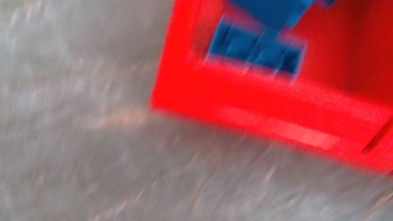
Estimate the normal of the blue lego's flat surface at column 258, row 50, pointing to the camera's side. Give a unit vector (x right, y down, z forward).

[0.17, -0.41, -0.90]

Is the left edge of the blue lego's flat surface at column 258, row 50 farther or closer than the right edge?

closer

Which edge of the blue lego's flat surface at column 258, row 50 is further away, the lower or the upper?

upper

